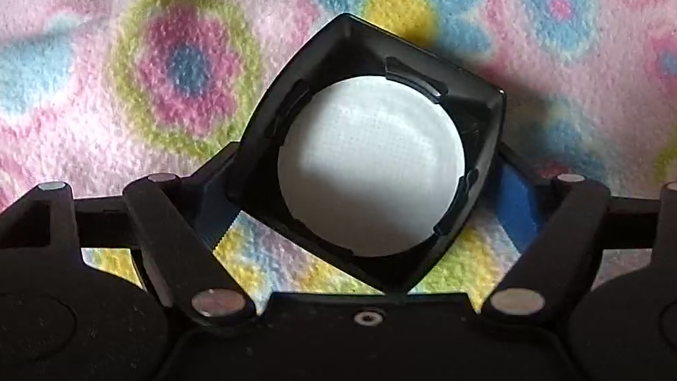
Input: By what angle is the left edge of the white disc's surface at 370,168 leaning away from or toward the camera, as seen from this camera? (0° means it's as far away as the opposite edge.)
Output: Away from the camera by 4 degrees.
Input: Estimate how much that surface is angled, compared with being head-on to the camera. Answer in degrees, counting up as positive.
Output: 13
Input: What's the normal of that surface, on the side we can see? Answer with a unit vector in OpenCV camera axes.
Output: (-0.13, -0.19, -0.97)
